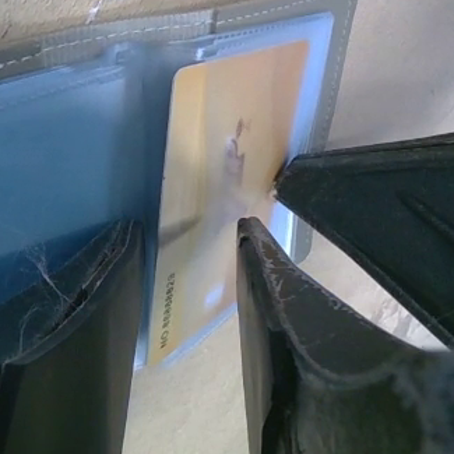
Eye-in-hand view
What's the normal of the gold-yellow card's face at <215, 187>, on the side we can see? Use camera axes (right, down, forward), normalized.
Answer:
[0.74, 0.43, -0.51]
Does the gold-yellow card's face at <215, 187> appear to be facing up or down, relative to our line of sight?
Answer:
Down
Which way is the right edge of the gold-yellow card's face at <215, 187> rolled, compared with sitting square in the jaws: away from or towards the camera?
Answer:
Away from the camera
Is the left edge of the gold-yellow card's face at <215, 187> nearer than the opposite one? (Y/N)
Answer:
Y
